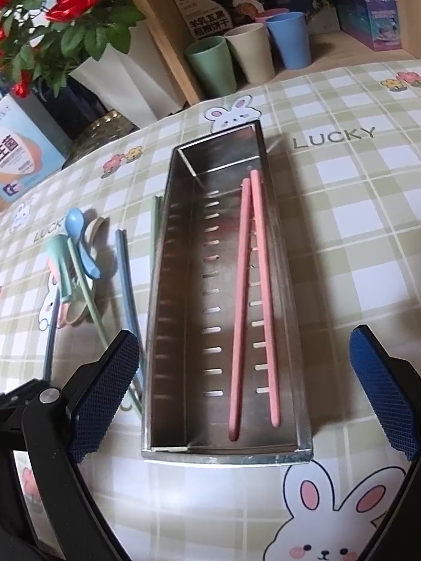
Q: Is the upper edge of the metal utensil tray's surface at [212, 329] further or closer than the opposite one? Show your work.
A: Normal (right, down, forward): (-0.40, -0.46, -0.79)
Result: Further.
